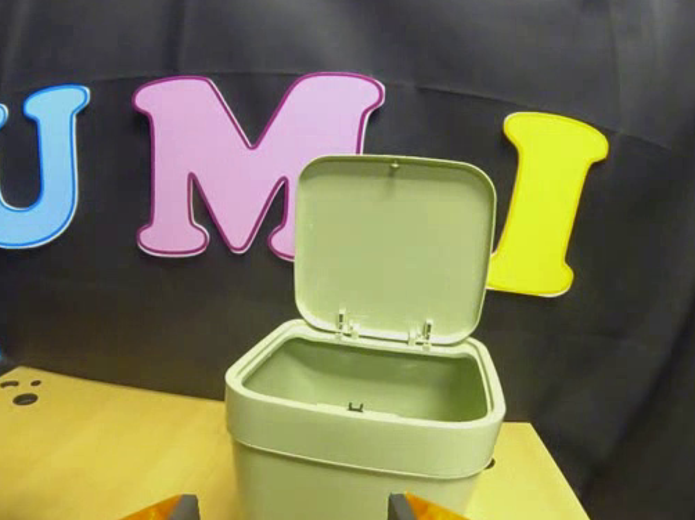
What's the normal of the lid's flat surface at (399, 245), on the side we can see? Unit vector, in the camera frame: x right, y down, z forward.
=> x=-0.23, y=0.18, z=-0.96
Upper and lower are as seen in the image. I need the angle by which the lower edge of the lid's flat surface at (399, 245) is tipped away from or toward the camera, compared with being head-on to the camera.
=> away by 8 degrees
